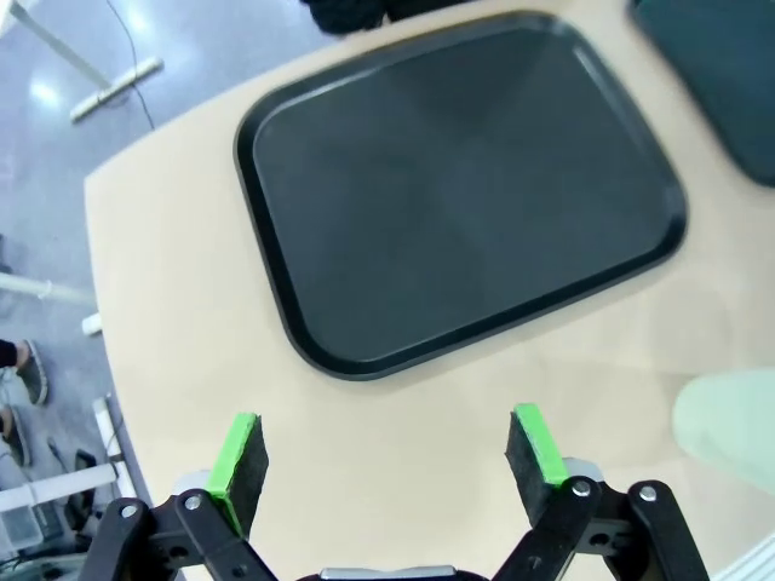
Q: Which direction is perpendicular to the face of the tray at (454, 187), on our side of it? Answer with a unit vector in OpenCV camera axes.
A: [-0.11, -0.17, -0.98]
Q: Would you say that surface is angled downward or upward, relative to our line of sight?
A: up
